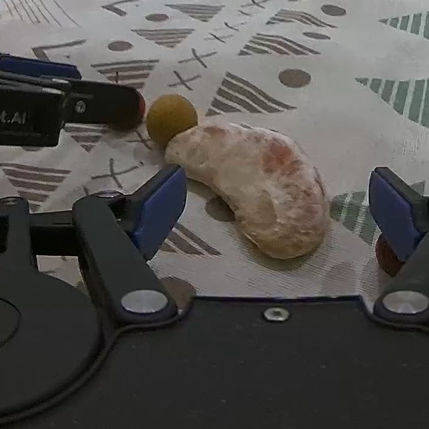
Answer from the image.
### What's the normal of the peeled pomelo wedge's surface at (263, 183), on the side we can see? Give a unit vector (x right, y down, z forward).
(-0.35, -0.41, -0.84)

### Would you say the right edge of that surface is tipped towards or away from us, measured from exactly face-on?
Towards

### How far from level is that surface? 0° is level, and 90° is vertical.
16°

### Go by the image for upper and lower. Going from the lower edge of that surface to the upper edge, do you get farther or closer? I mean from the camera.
Farther

